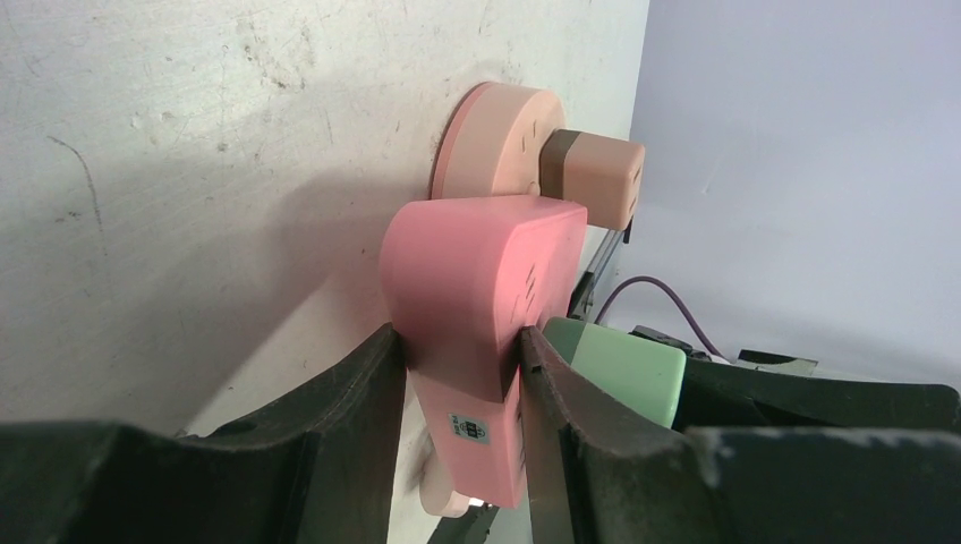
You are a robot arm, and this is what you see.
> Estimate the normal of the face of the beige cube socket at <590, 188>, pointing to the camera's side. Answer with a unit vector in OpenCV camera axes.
x=-0.43, y=0.61, z=-0.66
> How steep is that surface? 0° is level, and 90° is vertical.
89 deg
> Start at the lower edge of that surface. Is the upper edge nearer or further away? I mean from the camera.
nearer
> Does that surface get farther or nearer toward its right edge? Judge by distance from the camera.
nearer
